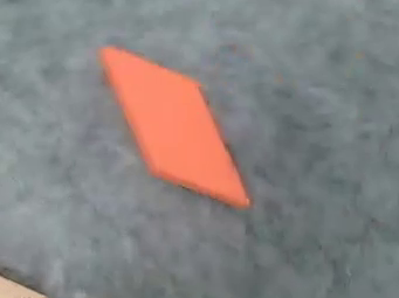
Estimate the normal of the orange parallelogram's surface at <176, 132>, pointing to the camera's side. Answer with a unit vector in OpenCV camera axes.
x=0.34, y=-0.25, z=-0.91

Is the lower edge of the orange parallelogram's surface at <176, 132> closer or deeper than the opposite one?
closer

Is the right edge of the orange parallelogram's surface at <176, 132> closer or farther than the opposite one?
farther

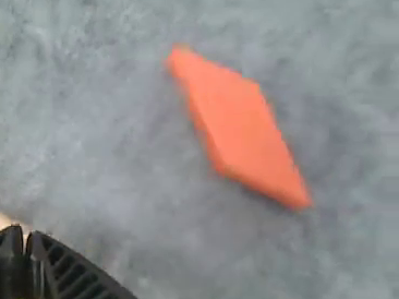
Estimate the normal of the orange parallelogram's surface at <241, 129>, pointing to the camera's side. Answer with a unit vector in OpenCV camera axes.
x=0.42, y=-0.27, z=-0.87

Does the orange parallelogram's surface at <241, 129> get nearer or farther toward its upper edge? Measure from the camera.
farther

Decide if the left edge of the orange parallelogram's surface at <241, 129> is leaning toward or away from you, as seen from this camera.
toward me

